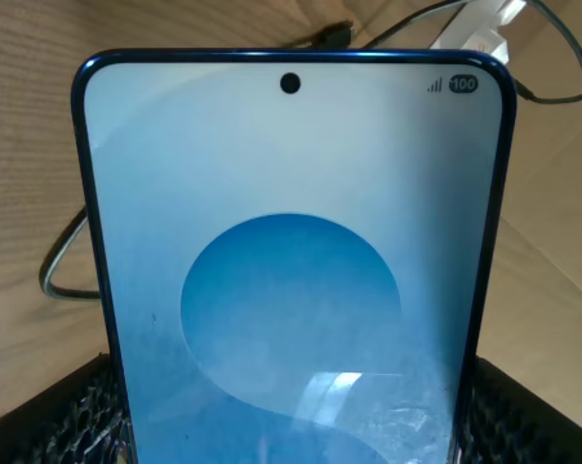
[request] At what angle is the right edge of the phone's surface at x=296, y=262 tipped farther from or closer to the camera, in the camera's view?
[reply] Closer to the camera by 2 degrees.
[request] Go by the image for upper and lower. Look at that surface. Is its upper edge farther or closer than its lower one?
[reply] Closer.
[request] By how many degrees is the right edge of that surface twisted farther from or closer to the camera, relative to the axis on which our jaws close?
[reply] Closer to the camera by 2 degrees.
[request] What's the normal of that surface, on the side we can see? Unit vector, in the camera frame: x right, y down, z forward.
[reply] x=-0.04, y=0.30, z=-0.95
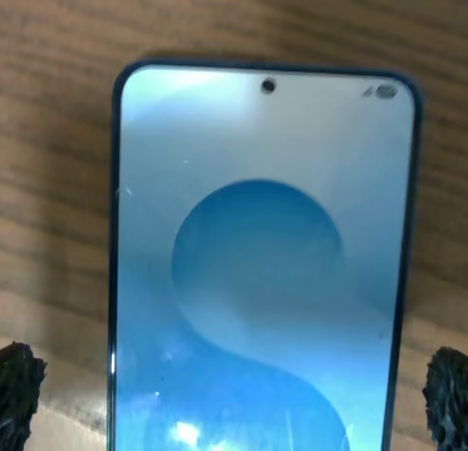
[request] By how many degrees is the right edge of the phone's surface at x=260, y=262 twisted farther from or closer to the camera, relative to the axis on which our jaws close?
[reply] Farther from the camera by 1 degree.
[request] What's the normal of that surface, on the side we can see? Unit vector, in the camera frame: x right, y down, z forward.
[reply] x=0.01, y=0.10, z=-0.99
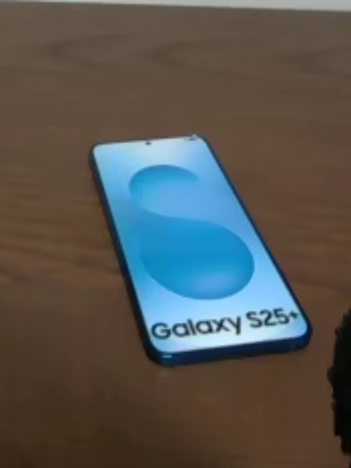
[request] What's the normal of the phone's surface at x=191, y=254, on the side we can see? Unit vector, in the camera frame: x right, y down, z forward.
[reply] x=0.11, y=-0.72, z=-0.69
